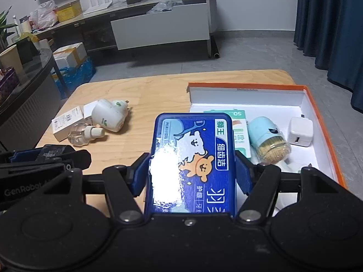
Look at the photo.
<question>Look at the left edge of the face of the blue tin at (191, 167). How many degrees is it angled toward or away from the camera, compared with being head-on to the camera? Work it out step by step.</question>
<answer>Normal (right, down, forward): x=-0.08, y=-0.46, z=-0.88
Result: Away by 2 degrees</answer>
